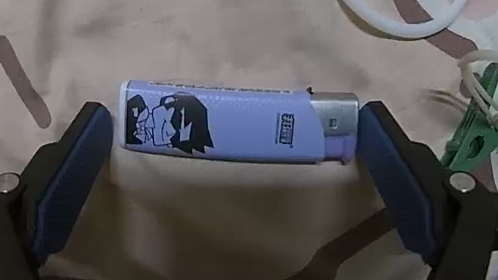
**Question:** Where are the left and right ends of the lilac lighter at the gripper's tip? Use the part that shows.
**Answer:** (117, 116) and (360, 129)

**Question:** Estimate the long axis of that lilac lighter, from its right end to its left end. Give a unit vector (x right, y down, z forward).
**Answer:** [-1.00, -0.05, -0.09]

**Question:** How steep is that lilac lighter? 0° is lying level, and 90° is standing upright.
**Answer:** 3°

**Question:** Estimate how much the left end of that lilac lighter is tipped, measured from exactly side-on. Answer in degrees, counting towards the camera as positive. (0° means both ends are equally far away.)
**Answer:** 4

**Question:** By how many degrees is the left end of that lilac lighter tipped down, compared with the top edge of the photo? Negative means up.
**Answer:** -3

